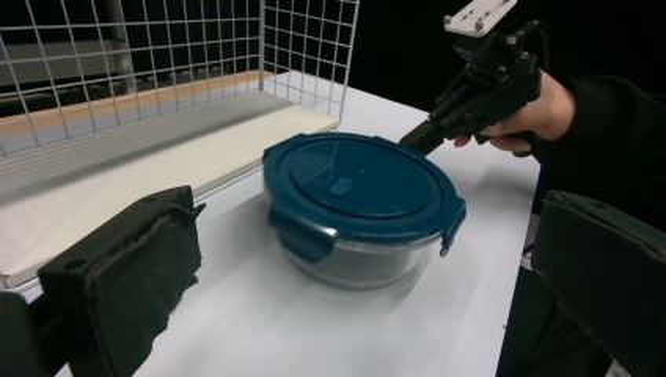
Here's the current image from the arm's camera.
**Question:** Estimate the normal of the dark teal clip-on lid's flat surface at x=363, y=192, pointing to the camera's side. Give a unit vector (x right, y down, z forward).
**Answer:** (0.14, -0.83, -0.54)

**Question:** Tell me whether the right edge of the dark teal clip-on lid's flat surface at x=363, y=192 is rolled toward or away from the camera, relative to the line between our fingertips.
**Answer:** away

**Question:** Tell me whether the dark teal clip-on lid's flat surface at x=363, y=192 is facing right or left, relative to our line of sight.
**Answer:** right

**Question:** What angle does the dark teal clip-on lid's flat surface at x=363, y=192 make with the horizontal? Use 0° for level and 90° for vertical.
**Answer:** 0 deg

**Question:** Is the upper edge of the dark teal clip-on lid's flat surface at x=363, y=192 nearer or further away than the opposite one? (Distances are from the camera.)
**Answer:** further away

